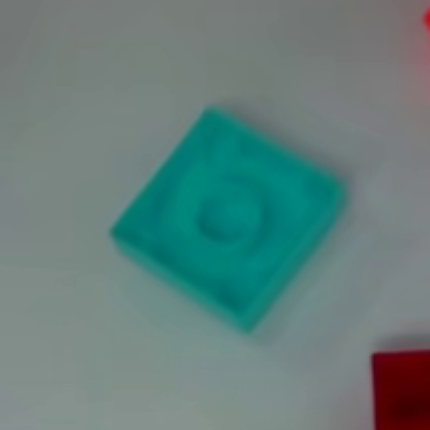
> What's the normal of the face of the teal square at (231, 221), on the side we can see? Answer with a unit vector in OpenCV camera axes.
[-0.11, -0.38, -0.92]
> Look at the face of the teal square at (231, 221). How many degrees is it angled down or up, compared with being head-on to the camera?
22 degrees up
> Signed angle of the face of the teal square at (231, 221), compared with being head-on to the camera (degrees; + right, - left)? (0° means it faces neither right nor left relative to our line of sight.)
-6
